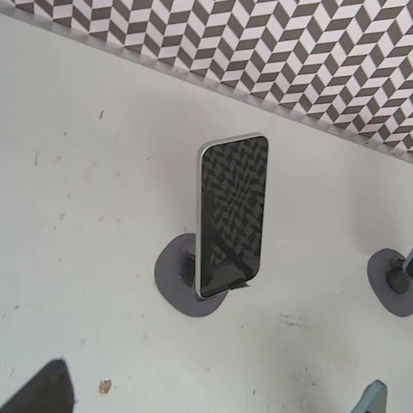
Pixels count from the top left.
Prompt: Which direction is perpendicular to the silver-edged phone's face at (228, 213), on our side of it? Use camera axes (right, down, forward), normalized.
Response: x=0.50, y=0.44, z=-0.75

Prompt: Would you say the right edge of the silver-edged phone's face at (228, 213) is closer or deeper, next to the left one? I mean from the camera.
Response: Deeper.

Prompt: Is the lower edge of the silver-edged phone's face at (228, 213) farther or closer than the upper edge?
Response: Farther.

